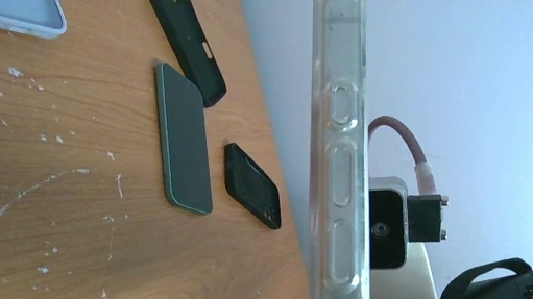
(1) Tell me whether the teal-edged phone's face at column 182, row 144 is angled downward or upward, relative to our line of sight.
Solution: Up
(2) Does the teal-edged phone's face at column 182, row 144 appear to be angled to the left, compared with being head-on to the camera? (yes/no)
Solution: No
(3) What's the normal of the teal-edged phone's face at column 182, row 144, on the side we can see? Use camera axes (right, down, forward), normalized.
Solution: x=0.91, y=-0.24, z=-0.34
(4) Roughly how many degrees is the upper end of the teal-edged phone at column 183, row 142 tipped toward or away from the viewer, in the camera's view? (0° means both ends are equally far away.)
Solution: 25 degrees away
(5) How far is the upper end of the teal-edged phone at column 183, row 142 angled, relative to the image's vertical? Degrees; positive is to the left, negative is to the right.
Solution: 5
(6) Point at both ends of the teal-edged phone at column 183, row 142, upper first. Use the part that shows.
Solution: column 176, row 63 and column 189, row 215
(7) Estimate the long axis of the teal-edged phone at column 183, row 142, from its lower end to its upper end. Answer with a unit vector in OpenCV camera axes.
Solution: x=-0.10, y=-0.92, z=0.39
